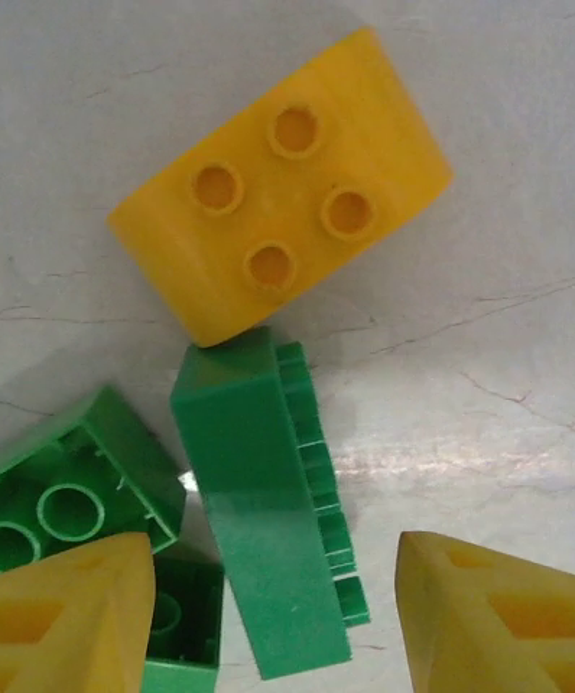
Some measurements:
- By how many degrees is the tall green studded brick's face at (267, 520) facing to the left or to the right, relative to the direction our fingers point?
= 2° to the right
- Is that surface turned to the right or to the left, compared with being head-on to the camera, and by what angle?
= 2° to the right
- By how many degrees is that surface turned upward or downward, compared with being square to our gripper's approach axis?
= 10° upward
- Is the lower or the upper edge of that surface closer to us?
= The upper edge
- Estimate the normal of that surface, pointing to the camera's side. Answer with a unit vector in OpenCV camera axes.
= (0.07, 0.27, -0.96)
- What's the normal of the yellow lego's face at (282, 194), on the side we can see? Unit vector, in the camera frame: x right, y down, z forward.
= (0.06, 0.26, -0.96)
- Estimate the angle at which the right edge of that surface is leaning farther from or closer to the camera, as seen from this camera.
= 3° farther from the camera
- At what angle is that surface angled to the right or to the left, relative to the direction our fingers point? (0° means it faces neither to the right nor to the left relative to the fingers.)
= 1° to the right
